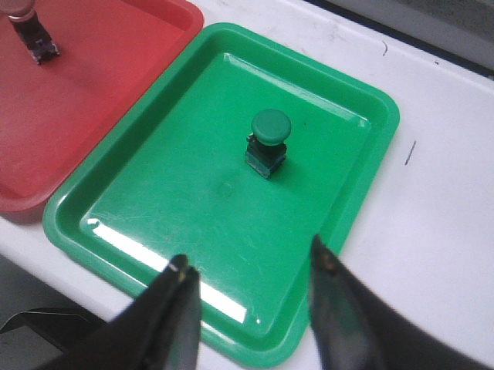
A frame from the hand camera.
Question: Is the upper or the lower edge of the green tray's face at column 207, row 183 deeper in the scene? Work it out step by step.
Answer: Normal (right, down, forward): [0.08, -0.43, -0.90]
Result: upper

